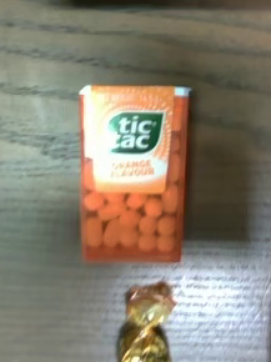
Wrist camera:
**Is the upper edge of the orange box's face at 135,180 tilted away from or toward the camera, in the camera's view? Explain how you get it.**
Normal (right, down, forward): (-0.01, 0.23, -0.97)
Result: Toward

